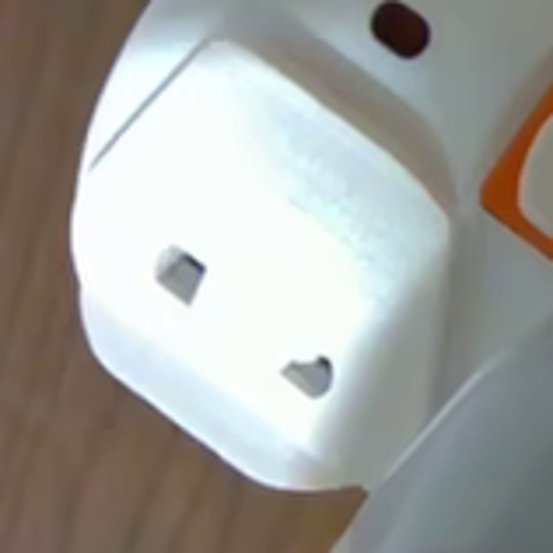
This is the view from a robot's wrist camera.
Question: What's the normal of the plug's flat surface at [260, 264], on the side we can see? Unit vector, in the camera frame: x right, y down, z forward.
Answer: (-0.68, 0.27, -0.68)

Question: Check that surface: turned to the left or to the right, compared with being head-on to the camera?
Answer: to the left

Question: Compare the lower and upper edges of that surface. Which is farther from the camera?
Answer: the lower edge

